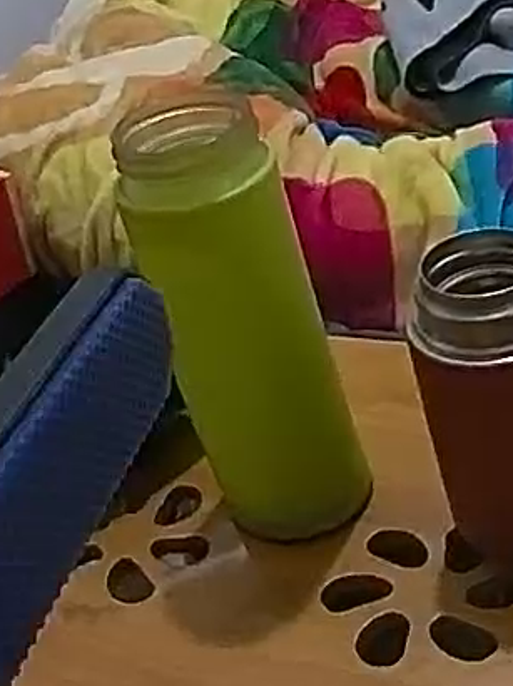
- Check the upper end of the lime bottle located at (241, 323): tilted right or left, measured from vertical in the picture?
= left
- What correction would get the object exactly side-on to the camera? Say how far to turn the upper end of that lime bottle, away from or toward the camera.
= turn it 32° away from the camera
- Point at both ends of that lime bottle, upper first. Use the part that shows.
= (181, 102) and (314, 539)
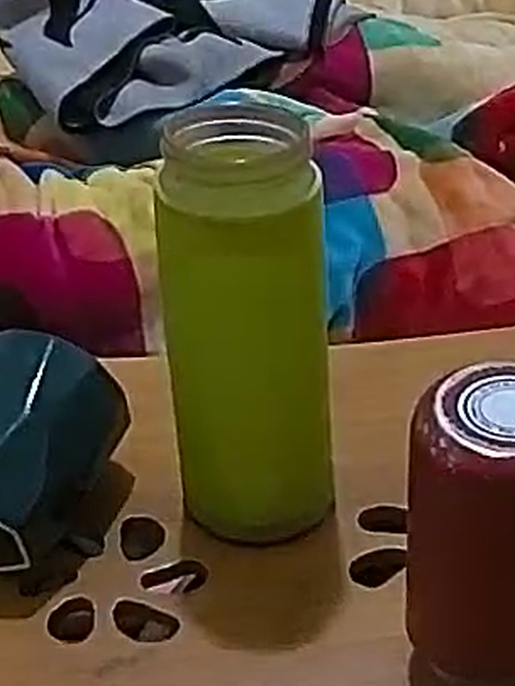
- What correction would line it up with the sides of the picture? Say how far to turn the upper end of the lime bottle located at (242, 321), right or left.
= turn it 5° right
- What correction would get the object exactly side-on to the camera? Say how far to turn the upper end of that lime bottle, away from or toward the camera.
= turn it 33° away from the camera
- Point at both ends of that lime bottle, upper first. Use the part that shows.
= (225, 97) and (264, 542)
